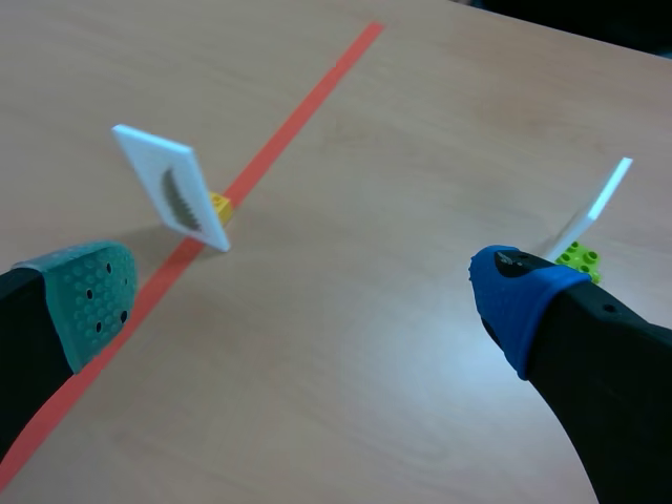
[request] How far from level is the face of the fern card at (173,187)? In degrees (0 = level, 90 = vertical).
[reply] 87°.
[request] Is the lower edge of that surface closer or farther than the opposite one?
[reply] Farther.
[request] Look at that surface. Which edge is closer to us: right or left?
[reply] The right edge.
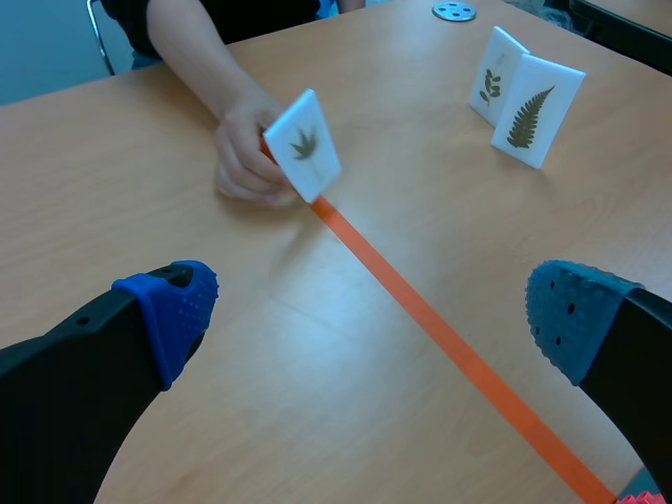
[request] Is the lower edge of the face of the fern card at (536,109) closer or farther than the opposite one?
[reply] Farther.
